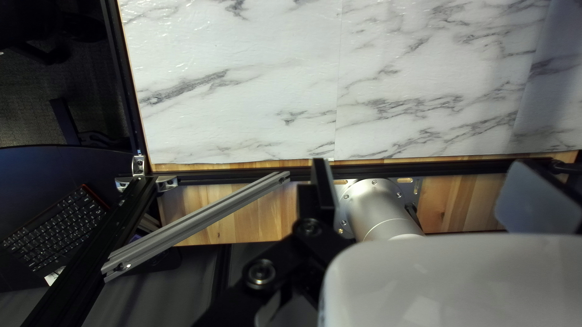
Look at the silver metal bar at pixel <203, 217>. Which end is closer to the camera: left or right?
the left end
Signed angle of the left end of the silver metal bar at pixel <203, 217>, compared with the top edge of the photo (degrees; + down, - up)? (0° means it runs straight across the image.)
28
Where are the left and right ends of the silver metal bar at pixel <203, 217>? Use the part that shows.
<100, 273> and <289, 172>
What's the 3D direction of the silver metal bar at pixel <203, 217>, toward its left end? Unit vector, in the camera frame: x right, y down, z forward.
[-0.67, 0.35, -0.66]
